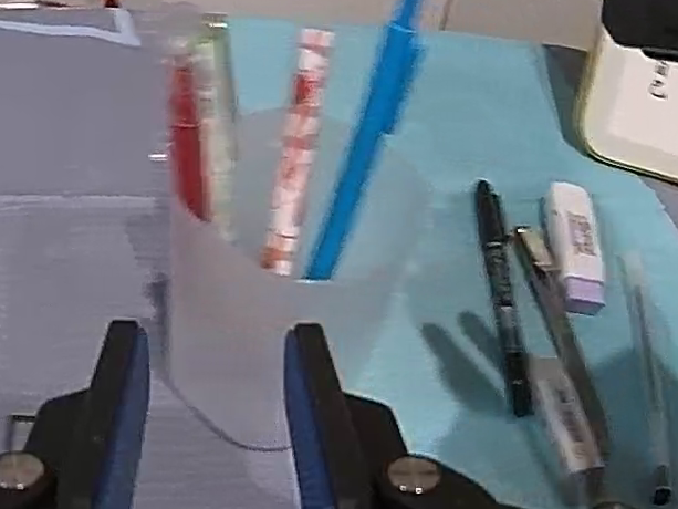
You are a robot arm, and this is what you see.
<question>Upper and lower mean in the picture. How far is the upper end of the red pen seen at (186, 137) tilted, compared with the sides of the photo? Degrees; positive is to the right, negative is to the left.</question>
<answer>-4</answer>
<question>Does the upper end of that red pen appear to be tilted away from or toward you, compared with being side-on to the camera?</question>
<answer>Toward.</answer>
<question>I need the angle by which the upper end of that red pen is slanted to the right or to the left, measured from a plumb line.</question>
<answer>7° left.</answer>
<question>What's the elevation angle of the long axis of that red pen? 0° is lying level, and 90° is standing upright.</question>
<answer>82°.</answer>
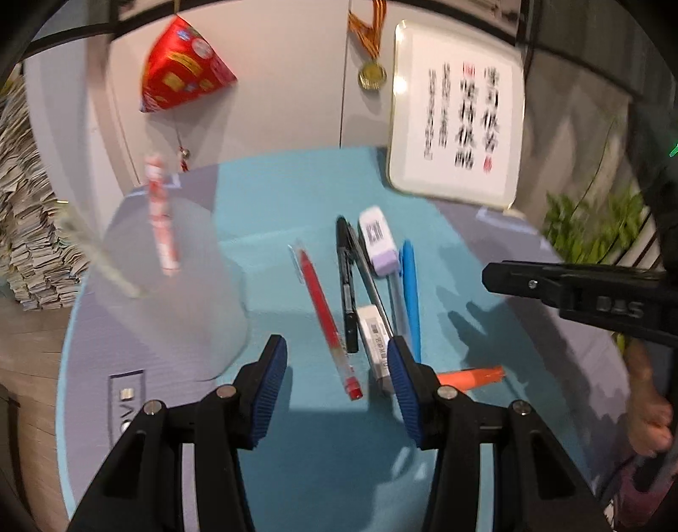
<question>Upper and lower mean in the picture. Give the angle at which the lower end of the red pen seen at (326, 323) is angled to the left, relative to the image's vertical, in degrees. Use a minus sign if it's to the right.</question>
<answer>-21</answer>
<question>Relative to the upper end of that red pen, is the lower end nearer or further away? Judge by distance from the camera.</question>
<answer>Nearer.</answer>
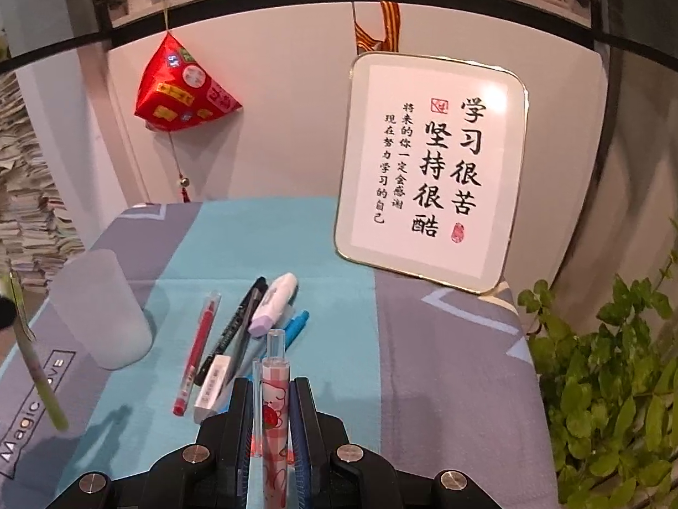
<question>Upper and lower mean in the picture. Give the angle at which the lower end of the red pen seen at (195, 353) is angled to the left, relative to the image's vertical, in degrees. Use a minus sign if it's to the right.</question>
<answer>17</answer>
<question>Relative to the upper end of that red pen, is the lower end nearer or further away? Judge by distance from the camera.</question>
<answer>Nearer.</answer>
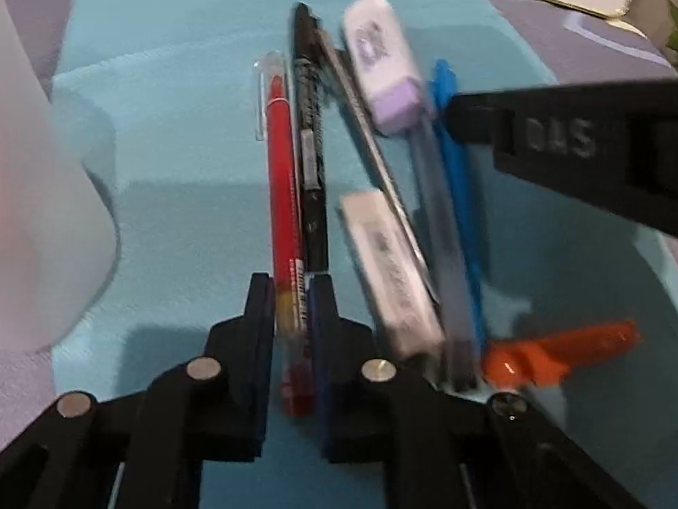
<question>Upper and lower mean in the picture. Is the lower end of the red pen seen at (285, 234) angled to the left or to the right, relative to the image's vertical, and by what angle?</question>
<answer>4° right.</answer>
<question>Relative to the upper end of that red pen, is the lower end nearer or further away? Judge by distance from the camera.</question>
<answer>Nearer.</answer>
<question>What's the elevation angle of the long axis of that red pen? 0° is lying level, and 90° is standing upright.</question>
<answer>0°.</answer>
